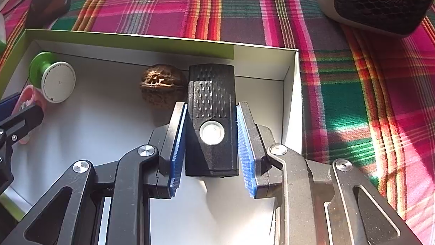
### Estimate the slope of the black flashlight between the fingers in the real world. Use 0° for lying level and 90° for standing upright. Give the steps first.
Ends: lower (211, 177); upper (212, 63)
Axis, upper to lower (right, down, forward): [0.01, 0.95, -0.32]
Up: [-0.04, -0.32, -0.95]
Result: 0°

